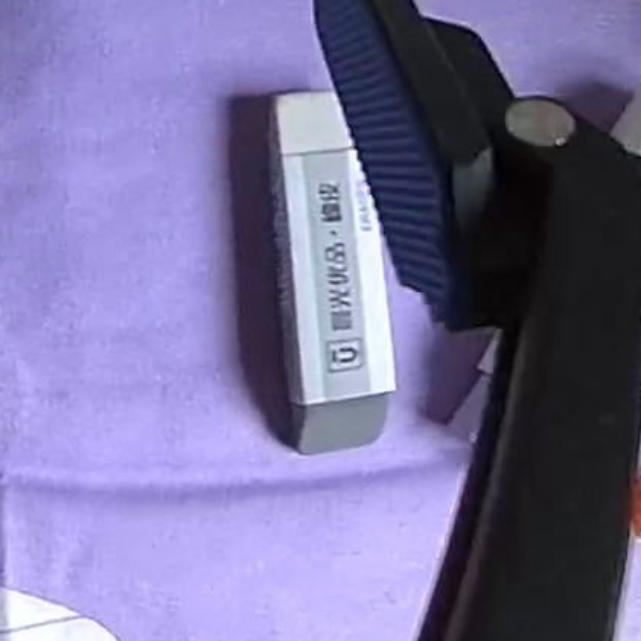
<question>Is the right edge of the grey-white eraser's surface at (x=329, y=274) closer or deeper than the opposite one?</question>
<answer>deeper</answer>
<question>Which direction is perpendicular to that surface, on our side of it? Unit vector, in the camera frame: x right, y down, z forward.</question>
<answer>x=0.27, y=0.03, z=-0.96</answer>
